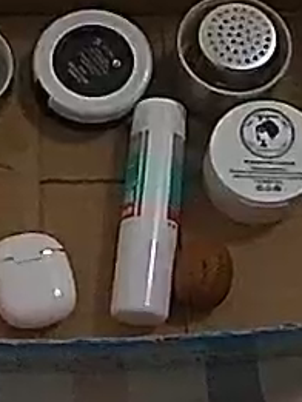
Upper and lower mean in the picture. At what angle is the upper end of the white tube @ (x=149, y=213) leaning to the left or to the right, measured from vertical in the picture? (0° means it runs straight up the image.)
Right by 4 degrees

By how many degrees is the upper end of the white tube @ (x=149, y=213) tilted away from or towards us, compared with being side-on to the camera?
Away by 20 degrees

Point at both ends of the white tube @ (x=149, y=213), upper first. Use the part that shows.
(x=157, y=98) and (x=140, y=327)

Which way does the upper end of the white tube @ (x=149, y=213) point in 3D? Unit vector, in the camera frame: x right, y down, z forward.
x=0.06, y=-0.94, z=0.34

